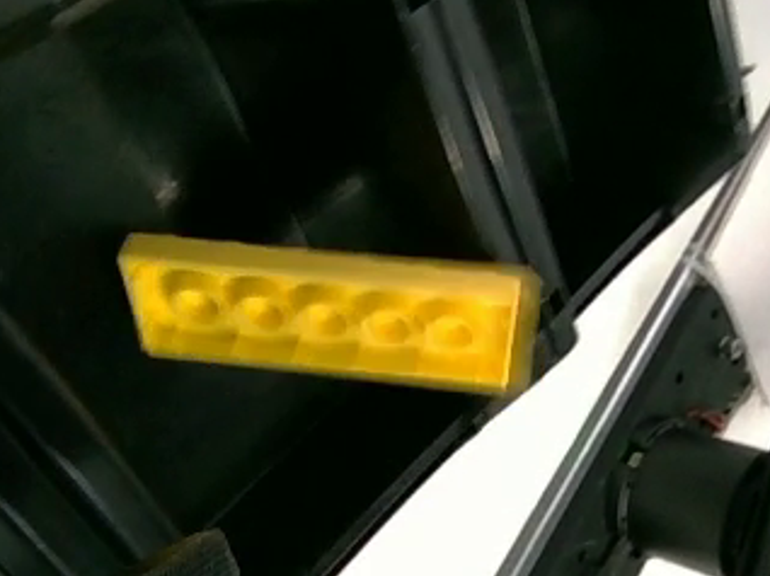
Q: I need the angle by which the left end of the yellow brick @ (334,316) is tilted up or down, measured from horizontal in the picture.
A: up by 6 deg
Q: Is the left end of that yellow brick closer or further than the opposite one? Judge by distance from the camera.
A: further
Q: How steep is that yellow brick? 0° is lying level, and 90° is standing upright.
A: 63 deg
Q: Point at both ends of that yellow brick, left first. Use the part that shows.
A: (117,295) and (534,336)
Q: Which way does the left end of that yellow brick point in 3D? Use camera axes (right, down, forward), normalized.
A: x=-0.93, y=-0.07, z=0.36
